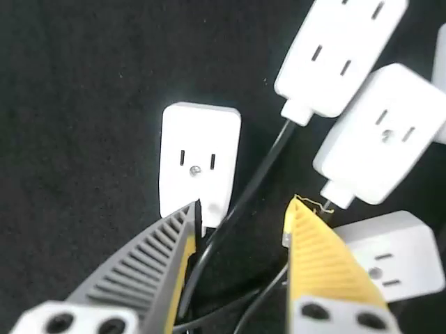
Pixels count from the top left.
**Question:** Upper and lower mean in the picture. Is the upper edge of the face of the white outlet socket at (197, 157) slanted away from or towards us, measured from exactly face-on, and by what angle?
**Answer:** 9 deg towards

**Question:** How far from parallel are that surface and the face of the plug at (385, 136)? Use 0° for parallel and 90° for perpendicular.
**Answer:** 4 deg

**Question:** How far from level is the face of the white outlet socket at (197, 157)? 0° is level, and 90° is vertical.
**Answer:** 7 deg

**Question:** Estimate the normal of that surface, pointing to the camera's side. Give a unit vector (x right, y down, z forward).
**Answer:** [-0.05, 0.19, -0.98]

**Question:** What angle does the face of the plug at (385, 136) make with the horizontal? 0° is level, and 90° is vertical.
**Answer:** 4 deg

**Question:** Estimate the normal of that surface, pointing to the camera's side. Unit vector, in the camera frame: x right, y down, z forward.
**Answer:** [-0.09, 0.14, -0.99]

